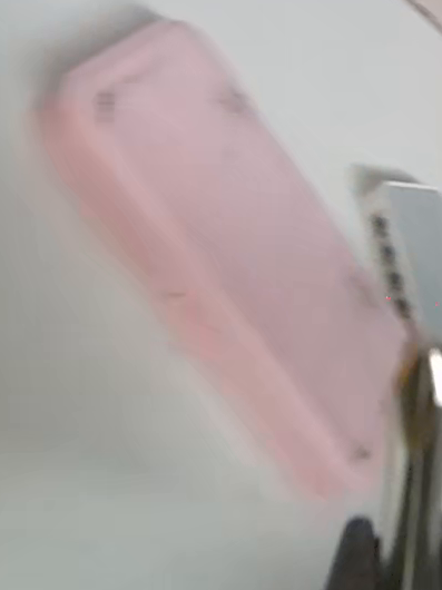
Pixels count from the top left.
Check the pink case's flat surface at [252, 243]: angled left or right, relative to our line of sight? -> Right.
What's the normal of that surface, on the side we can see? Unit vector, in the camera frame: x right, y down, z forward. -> x=0.62, y=-0.28, z=-0.73
